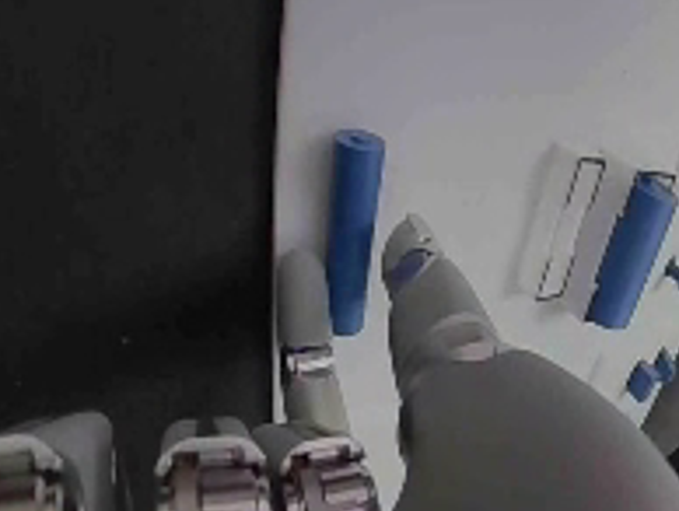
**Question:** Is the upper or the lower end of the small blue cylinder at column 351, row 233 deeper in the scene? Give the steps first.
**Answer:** Ends: lower column 344, row 334; upper column 359, row 130
Axis, upper to lower (right, down, forward): (-0.06, 0.85, 0.52)
Result: The lower end.

